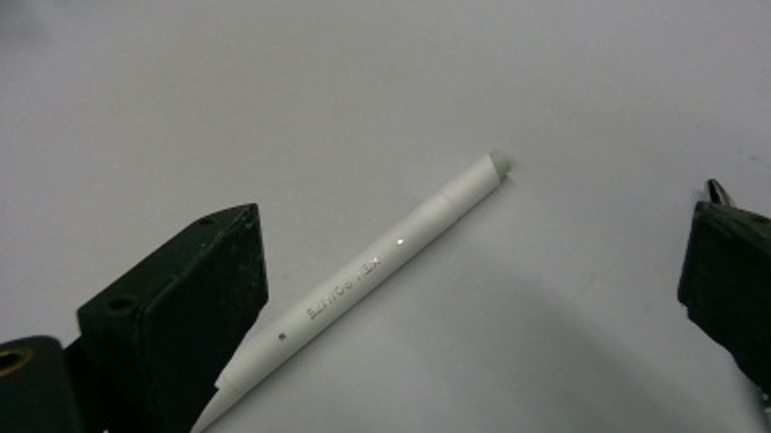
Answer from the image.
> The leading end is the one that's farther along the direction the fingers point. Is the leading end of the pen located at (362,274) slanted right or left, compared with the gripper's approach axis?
right
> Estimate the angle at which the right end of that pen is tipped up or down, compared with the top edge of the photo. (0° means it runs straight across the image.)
up by 39 deg
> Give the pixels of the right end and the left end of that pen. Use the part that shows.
(507,157) and (183,416)
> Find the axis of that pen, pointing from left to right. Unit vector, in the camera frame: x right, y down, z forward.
[0.78, -0.60, 0.15]
